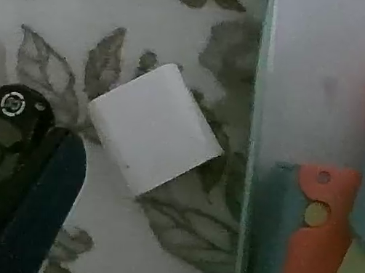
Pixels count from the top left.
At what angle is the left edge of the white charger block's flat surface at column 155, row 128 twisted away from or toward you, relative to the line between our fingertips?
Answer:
8 deg toward
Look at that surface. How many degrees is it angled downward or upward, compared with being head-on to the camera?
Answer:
8 deg up
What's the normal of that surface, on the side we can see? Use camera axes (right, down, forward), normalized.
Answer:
x=-0.02, y=-0.13, z=-0.99
